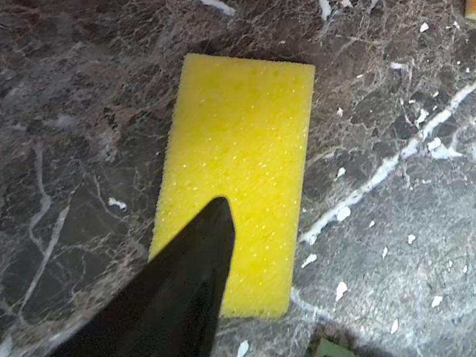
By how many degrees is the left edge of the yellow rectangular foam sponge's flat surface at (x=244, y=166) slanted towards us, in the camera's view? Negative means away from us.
-8
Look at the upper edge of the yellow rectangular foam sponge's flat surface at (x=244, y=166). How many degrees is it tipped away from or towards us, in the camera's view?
9° towards
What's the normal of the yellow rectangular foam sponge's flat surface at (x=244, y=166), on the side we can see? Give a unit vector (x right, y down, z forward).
x=-0.14, y=0.17, z=-0.97
